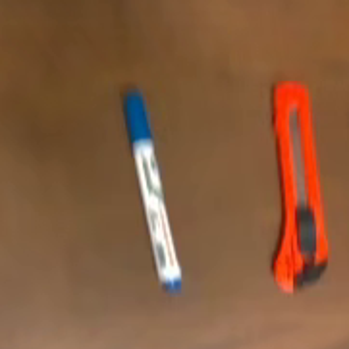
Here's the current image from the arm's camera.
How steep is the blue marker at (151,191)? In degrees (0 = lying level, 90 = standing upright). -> 1°
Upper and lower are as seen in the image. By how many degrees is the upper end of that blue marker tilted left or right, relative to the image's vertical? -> 11° left
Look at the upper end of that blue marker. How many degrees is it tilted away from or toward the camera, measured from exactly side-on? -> 9° away
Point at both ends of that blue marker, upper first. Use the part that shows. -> (131,90) and (171,292)
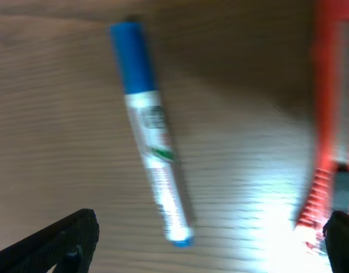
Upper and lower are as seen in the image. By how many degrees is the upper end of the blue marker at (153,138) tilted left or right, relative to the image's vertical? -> 15° left
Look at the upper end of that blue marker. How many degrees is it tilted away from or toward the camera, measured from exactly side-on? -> 9° toward
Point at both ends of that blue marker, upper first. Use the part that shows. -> (122,22) and (182,248)
